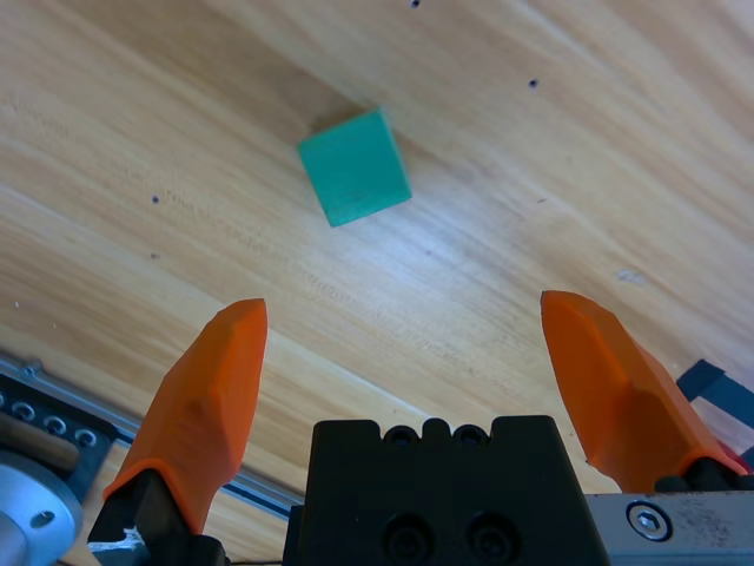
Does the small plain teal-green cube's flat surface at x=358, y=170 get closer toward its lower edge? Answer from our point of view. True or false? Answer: false
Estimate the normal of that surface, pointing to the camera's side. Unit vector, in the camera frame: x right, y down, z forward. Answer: (-0.03, 0.40, -0.91)
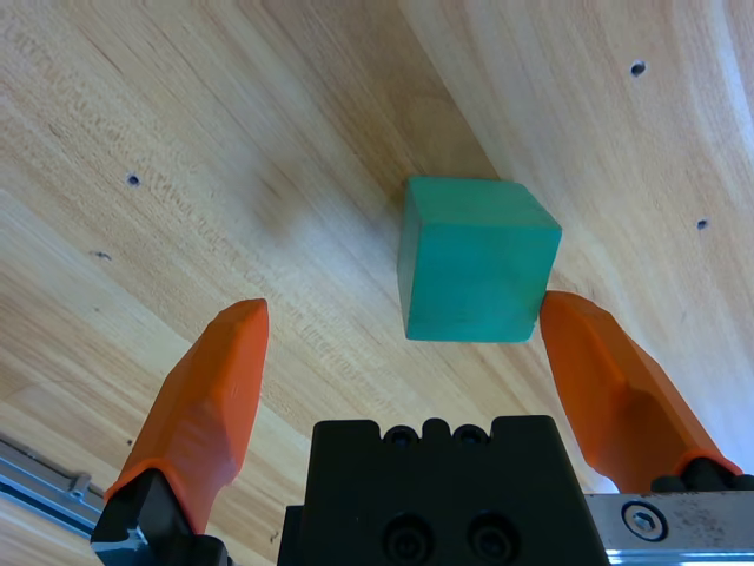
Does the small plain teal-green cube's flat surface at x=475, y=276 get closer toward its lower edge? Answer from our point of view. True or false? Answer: false
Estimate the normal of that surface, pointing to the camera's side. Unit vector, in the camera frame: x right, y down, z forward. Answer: (0.02, 0.51, -0.86)
